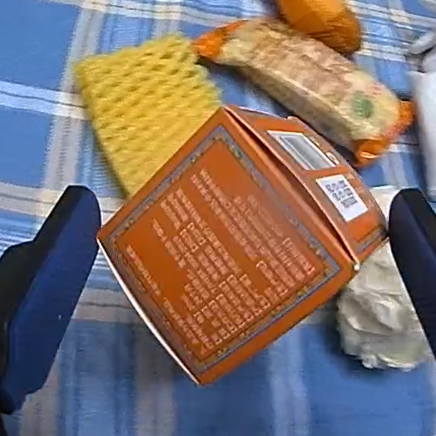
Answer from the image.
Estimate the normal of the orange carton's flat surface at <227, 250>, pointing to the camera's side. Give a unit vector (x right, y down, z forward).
(-0.40, 0.10, -0.91)
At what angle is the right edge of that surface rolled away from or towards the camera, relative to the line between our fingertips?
Towards by 21 deg
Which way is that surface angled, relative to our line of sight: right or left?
Left
